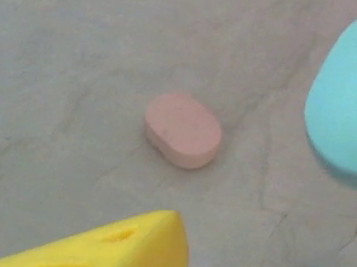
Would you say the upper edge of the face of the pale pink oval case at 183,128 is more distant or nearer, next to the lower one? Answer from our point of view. More distant
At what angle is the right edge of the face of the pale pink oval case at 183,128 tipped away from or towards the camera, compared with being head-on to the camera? Away by 5 degrees
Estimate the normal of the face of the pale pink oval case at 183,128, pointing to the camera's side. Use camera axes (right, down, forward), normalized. (0.07, -0.53, -0.85)
